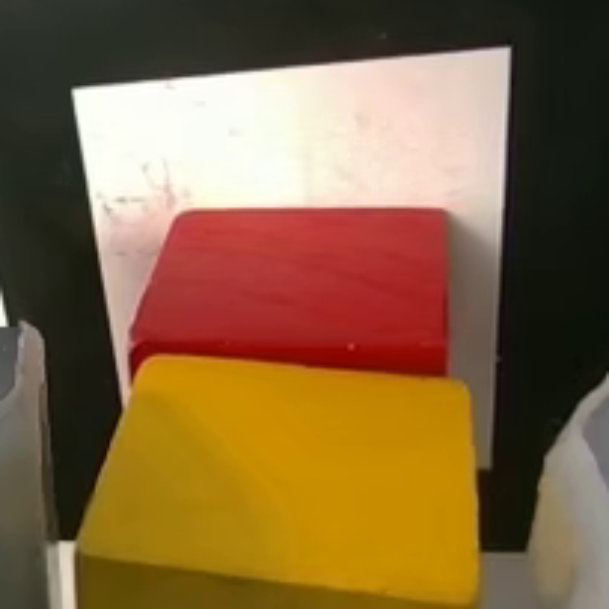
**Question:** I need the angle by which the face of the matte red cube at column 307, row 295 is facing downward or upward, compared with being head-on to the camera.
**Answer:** 61° upward

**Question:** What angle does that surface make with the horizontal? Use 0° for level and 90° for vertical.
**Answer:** 89°

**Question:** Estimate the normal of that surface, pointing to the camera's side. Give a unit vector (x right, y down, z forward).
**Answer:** [0.00, -0.87, -0.49]

